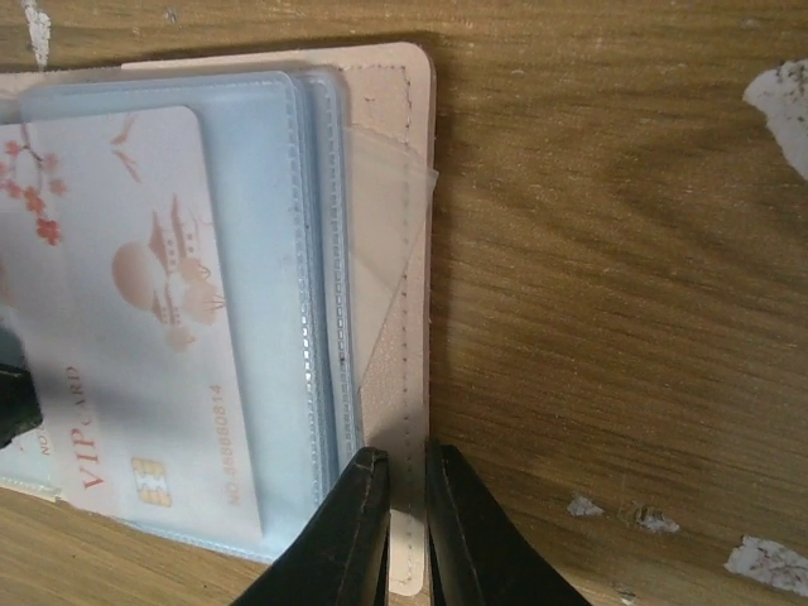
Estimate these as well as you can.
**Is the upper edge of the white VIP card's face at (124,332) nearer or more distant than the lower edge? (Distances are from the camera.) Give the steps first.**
Normal (right, down, forward): (-0.28, 0.27, -0.92)
Result: Nearer

